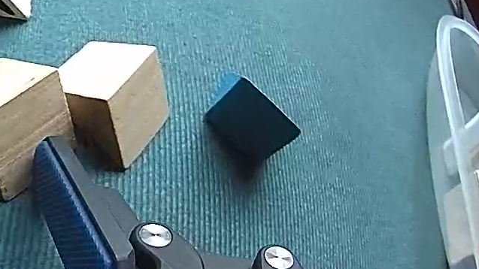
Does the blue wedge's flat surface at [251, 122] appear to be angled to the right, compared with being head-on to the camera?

no

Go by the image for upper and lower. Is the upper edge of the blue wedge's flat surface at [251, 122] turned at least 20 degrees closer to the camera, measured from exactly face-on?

yes

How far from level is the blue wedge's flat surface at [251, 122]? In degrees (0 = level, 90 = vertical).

88 degrees

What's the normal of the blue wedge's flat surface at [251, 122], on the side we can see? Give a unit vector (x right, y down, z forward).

(-0.35, 0.65, -0.67)

